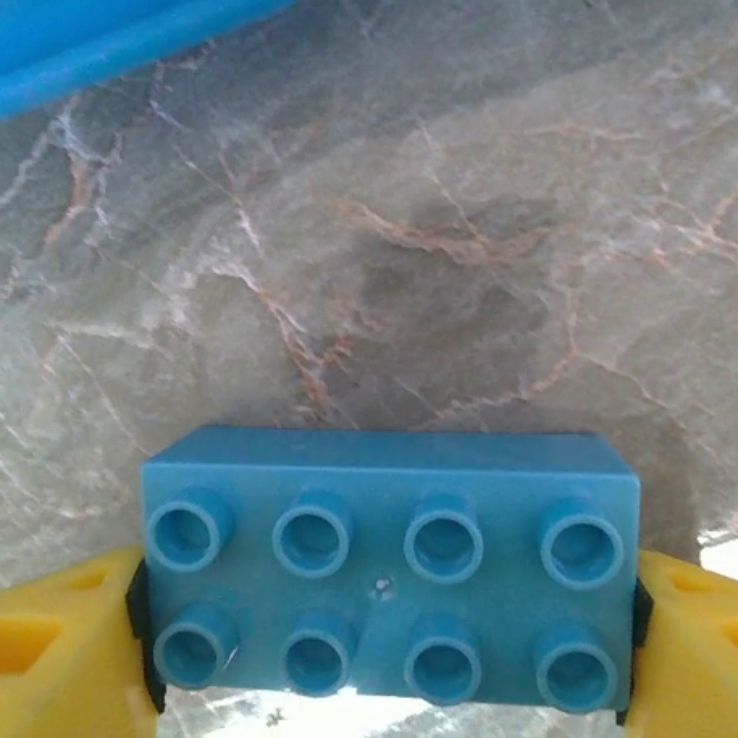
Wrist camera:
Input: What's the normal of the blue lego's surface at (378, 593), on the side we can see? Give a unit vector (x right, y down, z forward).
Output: (-0.13, 0.07, -0.99)
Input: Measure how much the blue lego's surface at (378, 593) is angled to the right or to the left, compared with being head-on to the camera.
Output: left by 7 degrees
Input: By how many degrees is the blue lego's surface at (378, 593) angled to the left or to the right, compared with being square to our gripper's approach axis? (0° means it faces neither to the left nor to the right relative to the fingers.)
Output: left by 6 degrees
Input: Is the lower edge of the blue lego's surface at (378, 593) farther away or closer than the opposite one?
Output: farther away
